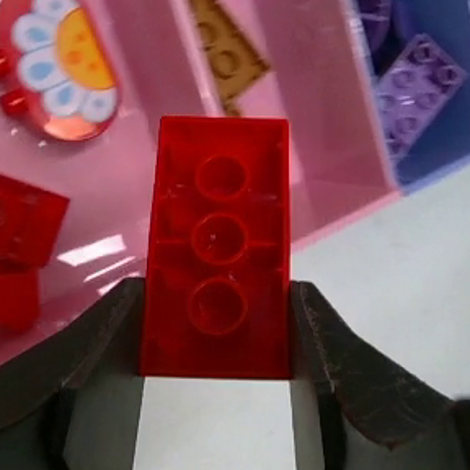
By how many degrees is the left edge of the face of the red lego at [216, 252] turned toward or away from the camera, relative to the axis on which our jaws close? toward by 2 deg
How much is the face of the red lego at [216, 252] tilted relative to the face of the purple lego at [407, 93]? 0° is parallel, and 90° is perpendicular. 28 deg
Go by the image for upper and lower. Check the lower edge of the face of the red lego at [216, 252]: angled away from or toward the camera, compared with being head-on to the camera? toward
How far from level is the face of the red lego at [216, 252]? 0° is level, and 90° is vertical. 39 deg
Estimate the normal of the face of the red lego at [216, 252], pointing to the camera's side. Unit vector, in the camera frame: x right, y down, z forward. (0.02, -0.38, -0.93)
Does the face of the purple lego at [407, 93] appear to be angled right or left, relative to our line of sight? right
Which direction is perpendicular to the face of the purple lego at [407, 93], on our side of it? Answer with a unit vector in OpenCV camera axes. (0.22, 0.05, -0.97)
